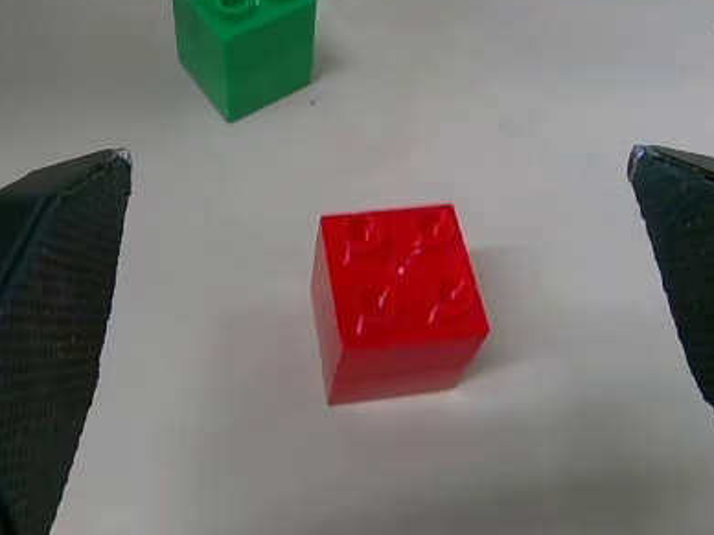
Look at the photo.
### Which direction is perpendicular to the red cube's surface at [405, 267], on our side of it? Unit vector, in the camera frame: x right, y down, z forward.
x=0.05, y=-0.50, z=-0.87

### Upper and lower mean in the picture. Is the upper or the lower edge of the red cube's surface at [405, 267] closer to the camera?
The lower edge

